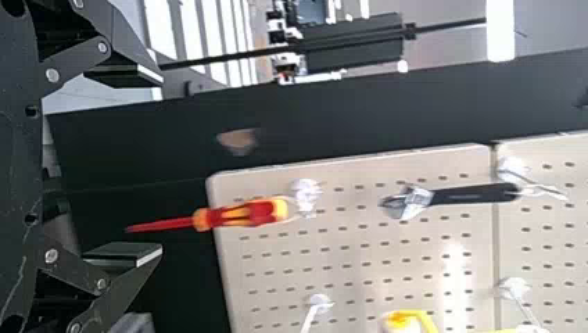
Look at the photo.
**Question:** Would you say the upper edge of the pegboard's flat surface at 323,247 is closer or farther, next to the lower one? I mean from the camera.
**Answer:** Closer

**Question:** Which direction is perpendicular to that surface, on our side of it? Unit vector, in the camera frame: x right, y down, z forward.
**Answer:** (-0.09, 0.16, -0.98)

